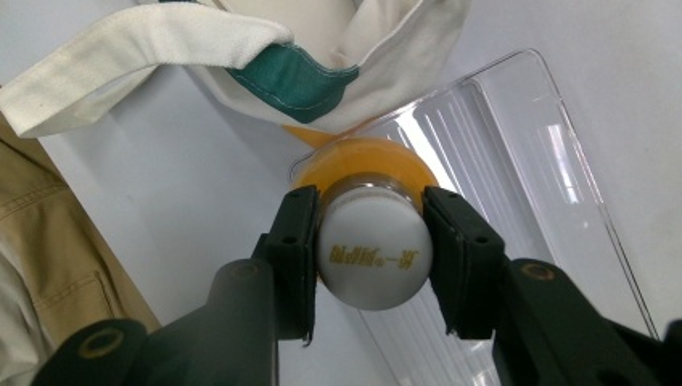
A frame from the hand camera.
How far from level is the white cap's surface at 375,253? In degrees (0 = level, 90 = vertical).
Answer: 3°
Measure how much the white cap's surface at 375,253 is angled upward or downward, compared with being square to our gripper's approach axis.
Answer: 7° up
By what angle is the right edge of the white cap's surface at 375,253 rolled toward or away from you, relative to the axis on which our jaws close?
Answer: 1° toward
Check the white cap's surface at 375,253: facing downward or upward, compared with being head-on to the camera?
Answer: Down
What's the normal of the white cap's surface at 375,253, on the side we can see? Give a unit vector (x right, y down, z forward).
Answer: (-0.01, 0.19, -0.98)
